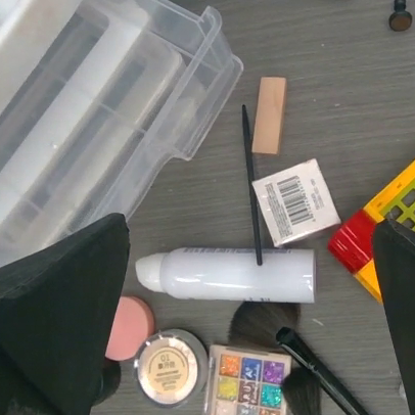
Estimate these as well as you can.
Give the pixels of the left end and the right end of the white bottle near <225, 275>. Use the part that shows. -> <135, 269> and <315, 281>
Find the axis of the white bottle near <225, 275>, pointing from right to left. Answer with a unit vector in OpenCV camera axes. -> x=-0.95, y=-0.04, z=0.31
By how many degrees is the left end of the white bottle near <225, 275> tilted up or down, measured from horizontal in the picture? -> up by 4°
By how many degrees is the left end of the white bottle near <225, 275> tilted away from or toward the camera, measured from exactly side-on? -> away from the camera by 16°
